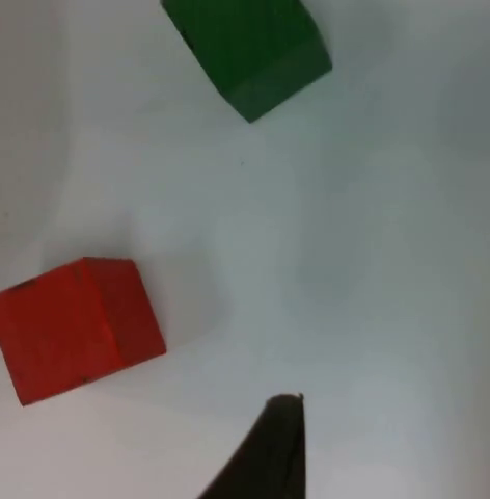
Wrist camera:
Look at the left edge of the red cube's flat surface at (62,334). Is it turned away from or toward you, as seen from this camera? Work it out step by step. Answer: Normal (right, down, forward): [-0.24, -0.05, -0.97]
Result: Away from me
